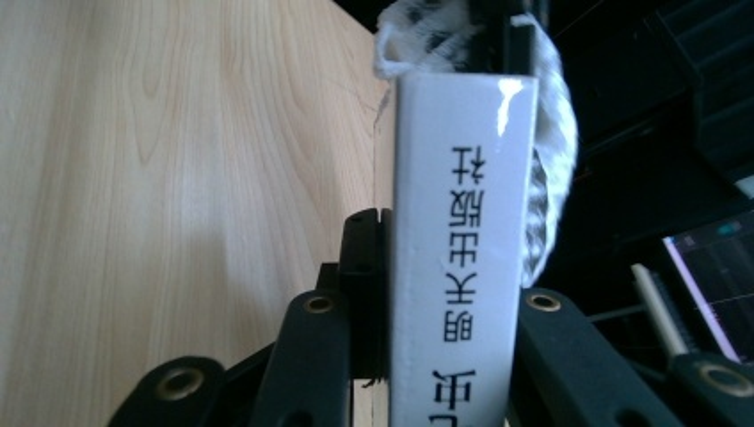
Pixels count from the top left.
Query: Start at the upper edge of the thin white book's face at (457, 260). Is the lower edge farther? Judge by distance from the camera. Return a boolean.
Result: True
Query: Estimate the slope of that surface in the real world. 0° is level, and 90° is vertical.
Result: 62°
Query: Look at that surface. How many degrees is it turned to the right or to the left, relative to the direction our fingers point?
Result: Right by 2°
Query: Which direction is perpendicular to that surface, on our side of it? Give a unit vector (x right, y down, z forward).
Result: x=0.05, y=0.22, z=-0.97
